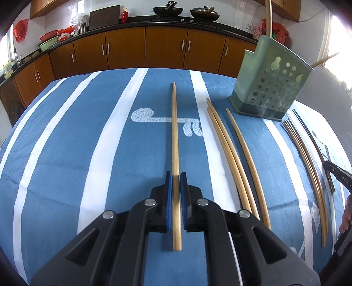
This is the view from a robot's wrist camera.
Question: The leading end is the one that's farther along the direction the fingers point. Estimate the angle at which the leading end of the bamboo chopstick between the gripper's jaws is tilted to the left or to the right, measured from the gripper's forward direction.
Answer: to the left by 1°

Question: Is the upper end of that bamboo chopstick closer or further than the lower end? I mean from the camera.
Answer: further

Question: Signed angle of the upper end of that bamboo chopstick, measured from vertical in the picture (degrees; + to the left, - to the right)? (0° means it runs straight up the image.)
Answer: 1

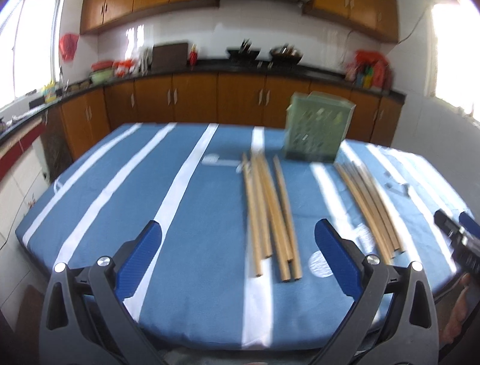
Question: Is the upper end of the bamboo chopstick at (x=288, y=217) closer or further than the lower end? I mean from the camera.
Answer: further

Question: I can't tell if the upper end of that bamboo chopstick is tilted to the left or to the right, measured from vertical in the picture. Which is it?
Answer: to the left

